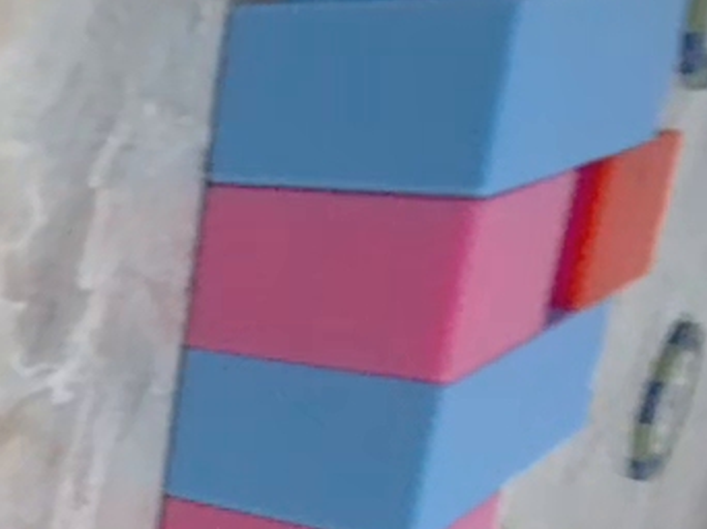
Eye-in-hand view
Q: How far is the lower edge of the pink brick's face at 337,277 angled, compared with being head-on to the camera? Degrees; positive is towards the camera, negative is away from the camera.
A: -3
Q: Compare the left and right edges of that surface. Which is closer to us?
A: the right edge
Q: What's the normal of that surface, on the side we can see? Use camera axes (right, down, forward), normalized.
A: x=-0.14, y=0.05, z=-0.99
